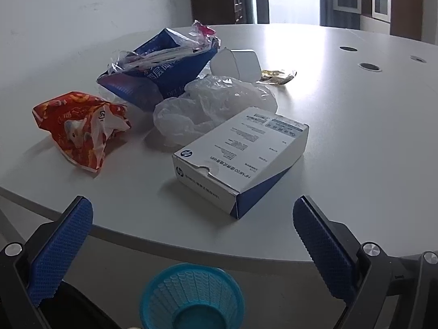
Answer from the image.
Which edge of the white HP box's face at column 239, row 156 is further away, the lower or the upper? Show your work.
Normal (right, down, forward): [-0.06, -0.76, -0.65]
Result: upper
